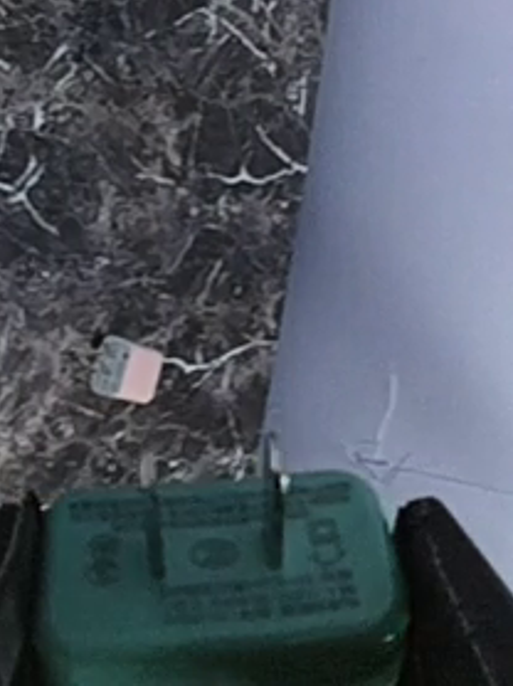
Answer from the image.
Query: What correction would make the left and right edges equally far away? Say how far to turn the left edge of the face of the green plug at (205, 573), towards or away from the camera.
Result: turn it 4° towards the camera
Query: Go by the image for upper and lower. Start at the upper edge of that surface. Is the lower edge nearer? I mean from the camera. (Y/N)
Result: Y
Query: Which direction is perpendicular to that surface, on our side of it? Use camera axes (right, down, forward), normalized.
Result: (-0.02, -0.55, -0.83)
